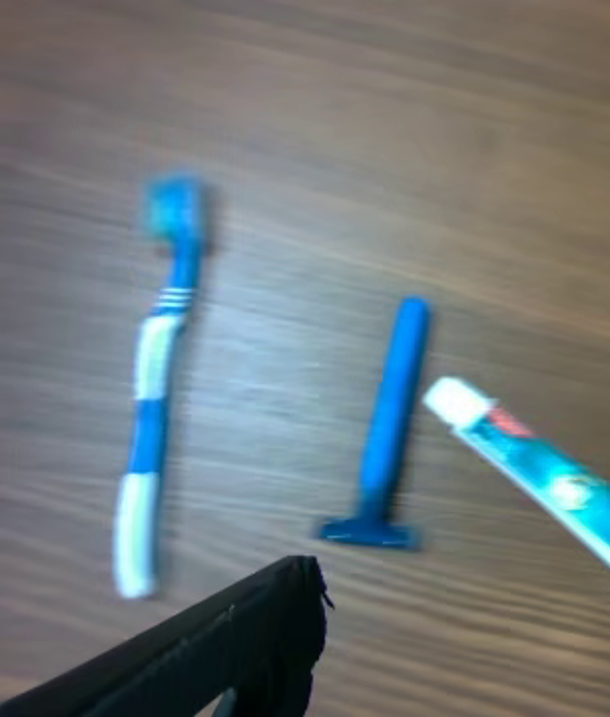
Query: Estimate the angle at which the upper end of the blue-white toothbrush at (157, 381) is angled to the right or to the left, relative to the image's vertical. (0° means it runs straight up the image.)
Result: To the right by 10 deg.
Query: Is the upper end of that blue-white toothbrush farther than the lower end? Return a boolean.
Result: True
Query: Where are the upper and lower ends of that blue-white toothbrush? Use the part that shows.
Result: (193, 178) and (120, 599)
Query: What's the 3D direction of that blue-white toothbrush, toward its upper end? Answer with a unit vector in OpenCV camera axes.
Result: (0.10, -0.97, 0.23)
